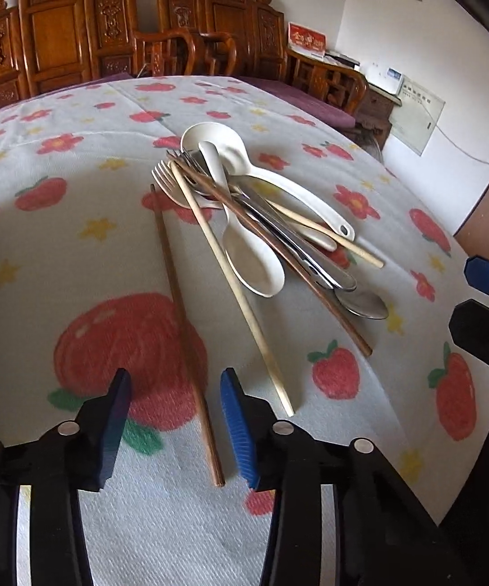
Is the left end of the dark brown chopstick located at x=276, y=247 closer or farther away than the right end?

farther away

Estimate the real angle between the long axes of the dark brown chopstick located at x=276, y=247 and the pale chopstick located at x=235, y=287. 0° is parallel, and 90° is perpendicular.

17°

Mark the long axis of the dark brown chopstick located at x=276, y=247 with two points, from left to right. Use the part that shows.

x=168, y=154 and x=370, y=354

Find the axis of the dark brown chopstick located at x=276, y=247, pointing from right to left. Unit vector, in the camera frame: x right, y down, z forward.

[-0.66, -0.72, 0.21]

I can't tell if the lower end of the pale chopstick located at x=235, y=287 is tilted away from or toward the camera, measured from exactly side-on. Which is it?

toward the camera

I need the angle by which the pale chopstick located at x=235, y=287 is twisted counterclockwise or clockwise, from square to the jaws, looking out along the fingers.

24° counterclockwise

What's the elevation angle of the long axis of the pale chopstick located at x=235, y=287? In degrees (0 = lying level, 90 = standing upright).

6°

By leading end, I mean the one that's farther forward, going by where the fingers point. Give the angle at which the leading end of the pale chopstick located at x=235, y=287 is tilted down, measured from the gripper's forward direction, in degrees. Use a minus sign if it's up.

-50

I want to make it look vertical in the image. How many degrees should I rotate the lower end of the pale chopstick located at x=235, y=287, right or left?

turn it 26° left

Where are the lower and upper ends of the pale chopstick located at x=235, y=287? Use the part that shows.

x=291, y=416 and x=169, y=163

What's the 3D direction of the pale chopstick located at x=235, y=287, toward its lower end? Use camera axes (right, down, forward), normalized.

[0.41, 0.84, -0.34]

